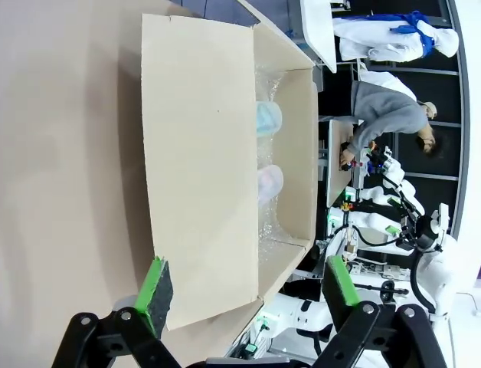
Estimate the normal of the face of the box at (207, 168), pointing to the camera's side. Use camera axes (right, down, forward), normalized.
x=0.57, y=0.12, z=-0.81

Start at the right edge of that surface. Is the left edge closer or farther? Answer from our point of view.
closer

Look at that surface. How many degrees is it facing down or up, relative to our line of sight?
5° down

